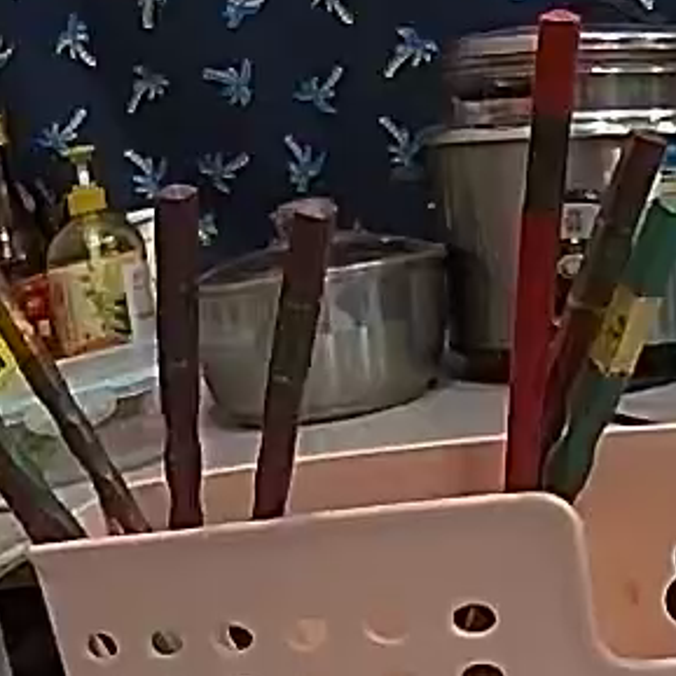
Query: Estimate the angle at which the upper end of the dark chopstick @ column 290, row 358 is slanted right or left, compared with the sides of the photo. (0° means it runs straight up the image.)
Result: Right by 9°.
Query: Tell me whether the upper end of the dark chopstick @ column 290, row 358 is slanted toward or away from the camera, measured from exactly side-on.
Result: Toward.
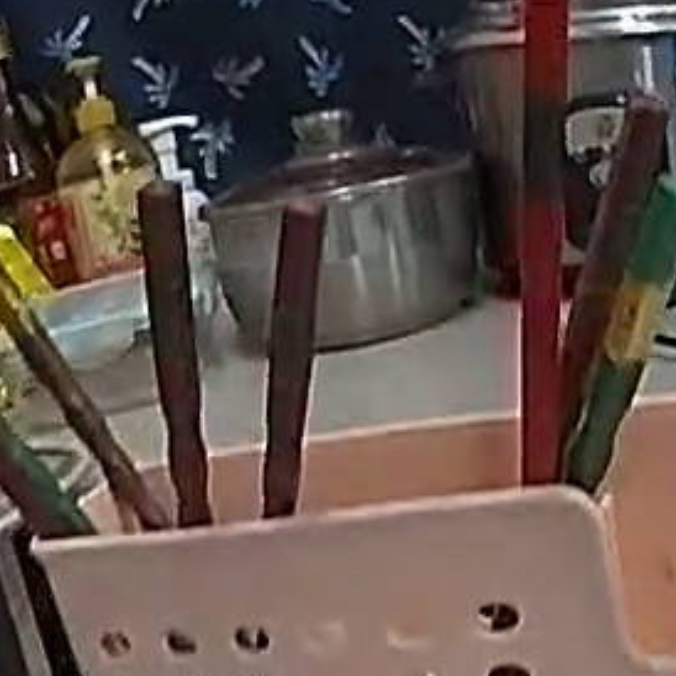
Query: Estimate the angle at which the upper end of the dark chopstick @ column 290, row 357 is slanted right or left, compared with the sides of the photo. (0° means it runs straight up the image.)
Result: Right by 5°.
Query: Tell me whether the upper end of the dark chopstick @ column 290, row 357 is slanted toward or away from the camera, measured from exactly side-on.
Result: Toward.
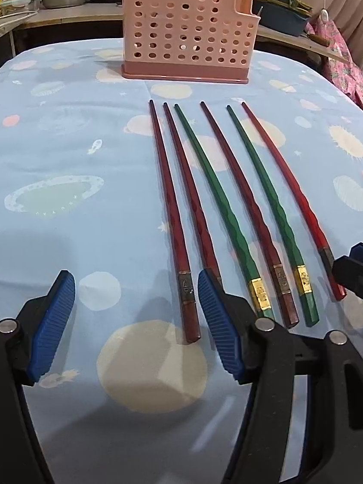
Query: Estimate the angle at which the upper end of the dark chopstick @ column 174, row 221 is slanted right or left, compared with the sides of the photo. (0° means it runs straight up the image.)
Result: Left by 10°.
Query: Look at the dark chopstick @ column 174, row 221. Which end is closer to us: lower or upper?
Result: Lower.
